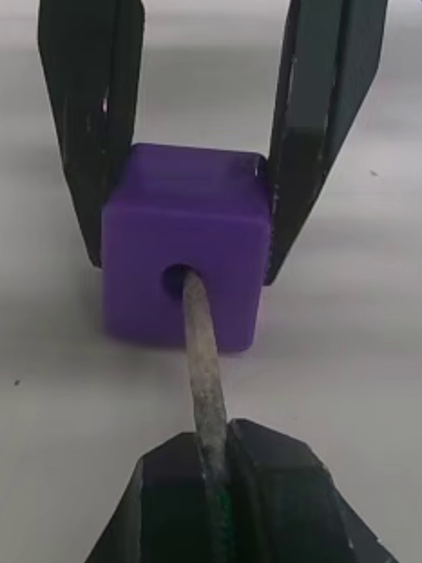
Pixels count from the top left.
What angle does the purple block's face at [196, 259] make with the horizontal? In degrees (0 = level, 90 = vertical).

83 degrees

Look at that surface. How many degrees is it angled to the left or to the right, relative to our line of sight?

left by 5 degrees

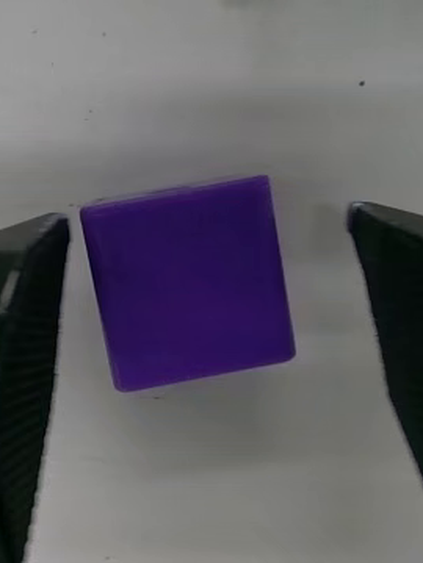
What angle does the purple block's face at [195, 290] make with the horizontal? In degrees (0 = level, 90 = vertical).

8 degrees

